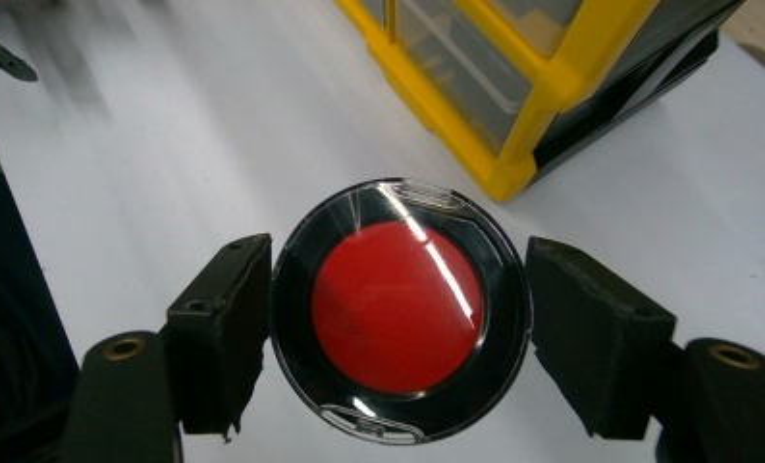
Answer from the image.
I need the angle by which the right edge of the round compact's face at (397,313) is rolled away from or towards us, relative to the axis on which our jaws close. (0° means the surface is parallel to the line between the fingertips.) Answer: towards us by 2 degrees
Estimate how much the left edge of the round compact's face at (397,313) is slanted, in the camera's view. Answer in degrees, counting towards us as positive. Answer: 4
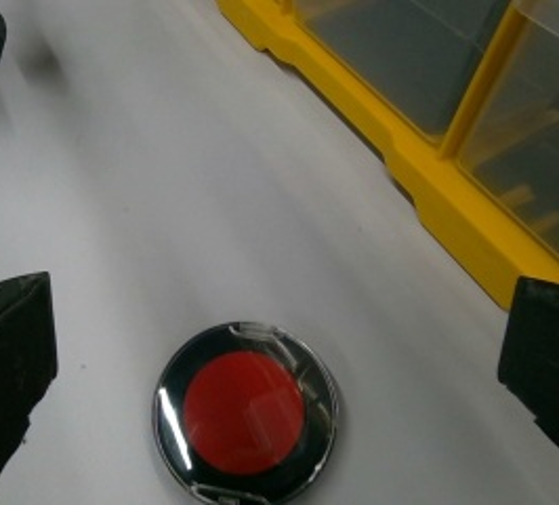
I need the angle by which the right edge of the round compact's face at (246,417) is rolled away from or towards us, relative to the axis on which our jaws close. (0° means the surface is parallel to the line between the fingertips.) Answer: towards us by 3 degrees
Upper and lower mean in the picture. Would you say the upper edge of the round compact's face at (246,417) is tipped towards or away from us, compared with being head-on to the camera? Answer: away from us
